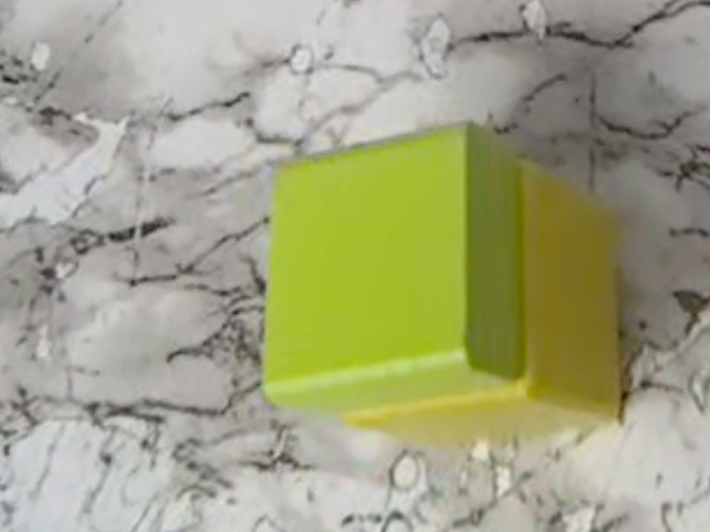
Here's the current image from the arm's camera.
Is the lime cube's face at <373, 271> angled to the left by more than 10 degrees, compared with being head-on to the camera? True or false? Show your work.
Normal (right, down, forward): x=-0.54, y=-0.20, z=-0.82
Result: True.
